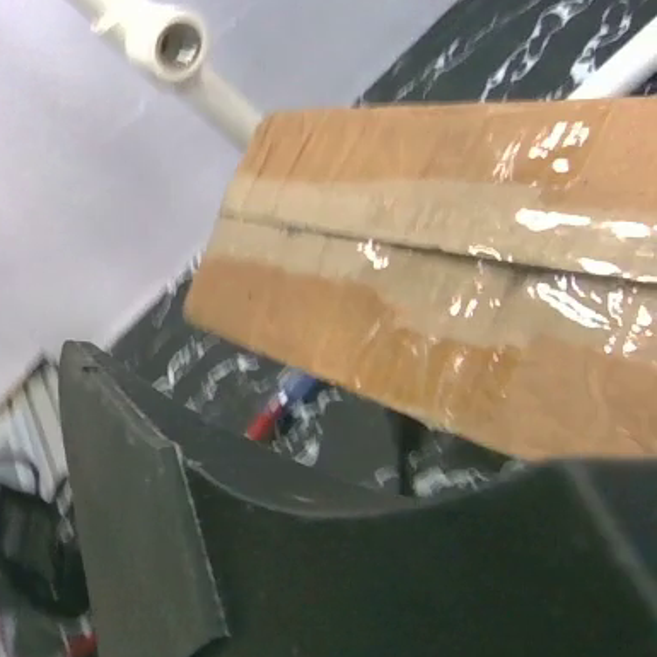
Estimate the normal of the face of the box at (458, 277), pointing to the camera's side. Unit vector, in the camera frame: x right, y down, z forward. (-0.62, -0.27, -0.73)
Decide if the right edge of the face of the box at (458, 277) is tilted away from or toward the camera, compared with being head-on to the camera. toward
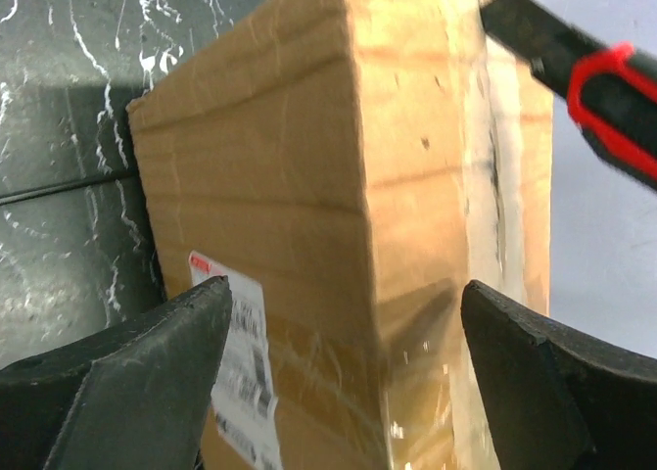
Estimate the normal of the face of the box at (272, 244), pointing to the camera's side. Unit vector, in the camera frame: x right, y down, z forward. (-0.76, 0.22, -0.62)
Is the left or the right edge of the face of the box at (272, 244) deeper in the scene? left
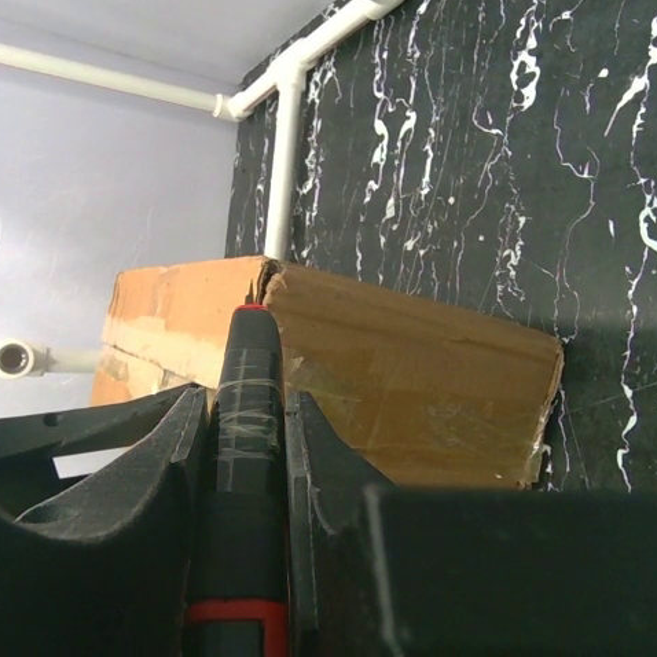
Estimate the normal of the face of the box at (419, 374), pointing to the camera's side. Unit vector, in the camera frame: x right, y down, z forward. (0.55, 0.07, -0.83)
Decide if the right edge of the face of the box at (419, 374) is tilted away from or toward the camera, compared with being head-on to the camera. away
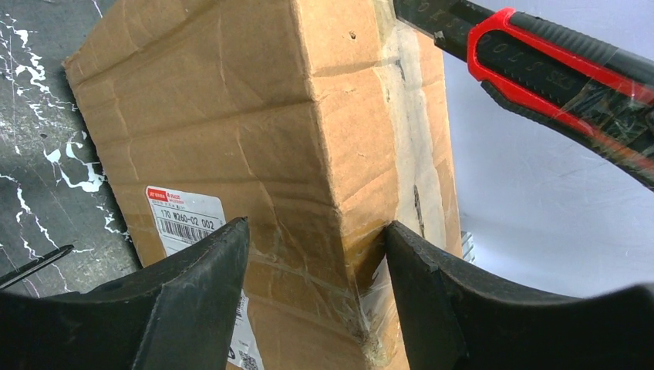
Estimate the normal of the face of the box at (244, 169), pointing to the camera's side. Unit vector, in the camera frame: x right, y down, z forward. (-0.59, 0.32, -0.74)
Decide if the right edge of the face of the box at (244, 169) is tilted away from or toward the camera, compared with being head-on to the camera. toward
